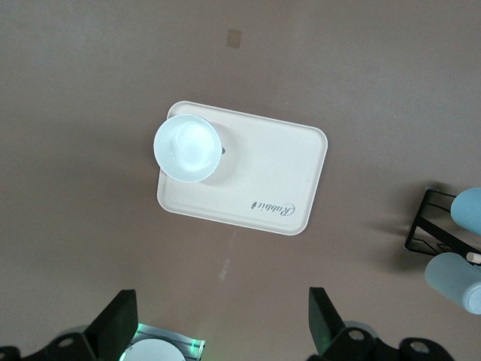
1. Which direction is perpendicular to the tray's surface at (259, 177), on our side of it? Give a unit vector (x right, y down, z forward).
(-0.04, 0.22, -0.97)
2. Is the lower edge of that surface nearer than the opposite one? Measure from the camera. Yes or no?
no
